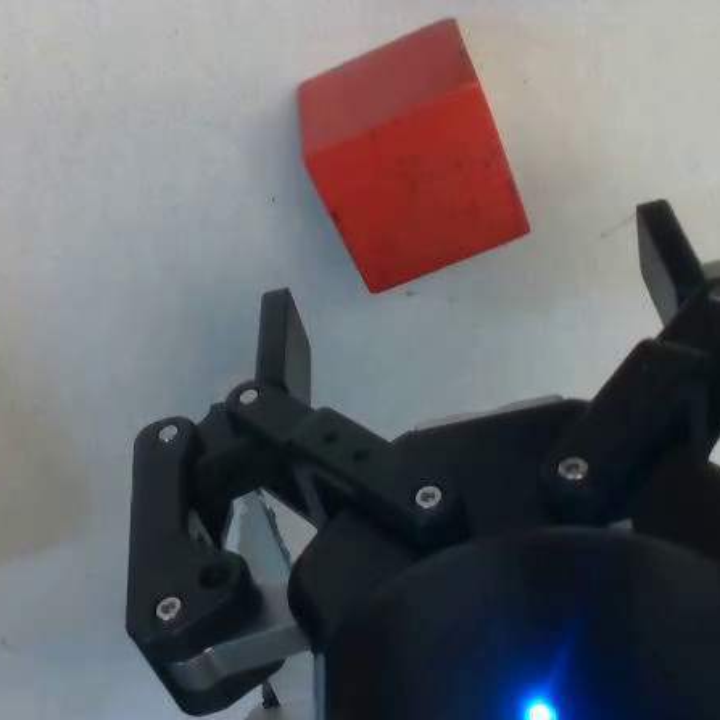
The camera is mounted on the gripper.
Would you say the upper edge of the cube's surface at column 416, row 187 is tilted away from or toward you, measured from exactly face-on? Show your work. Normal (right, down, forward): x=0.07, y=0.60, z=-0.80
Result: Toward
